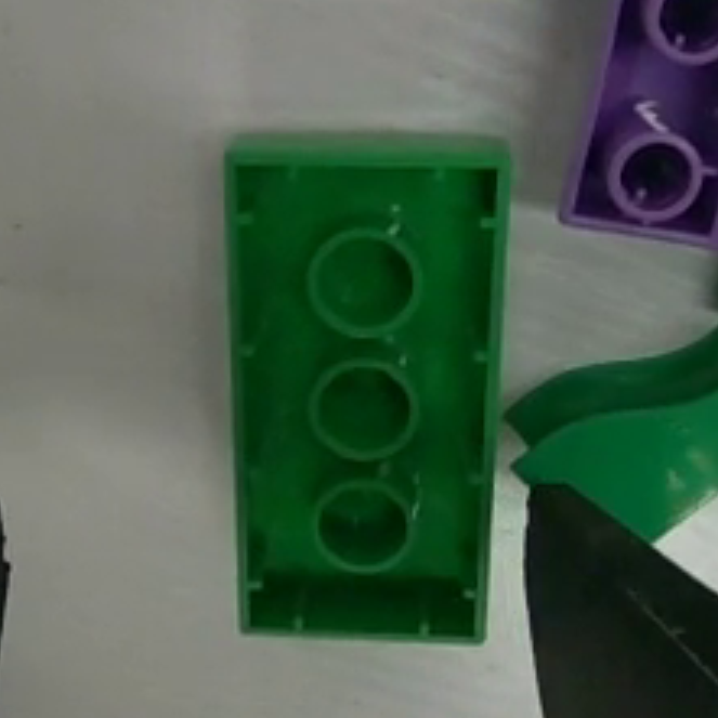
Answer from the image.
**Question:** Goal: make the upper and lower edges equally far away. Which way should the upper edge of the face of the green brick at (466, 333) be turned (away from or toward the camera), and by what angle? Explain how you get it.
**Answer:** Normal (right, down, forward): (-0.07, 0.41, -0.91)
Result: turn it 23 degrees away from the camera

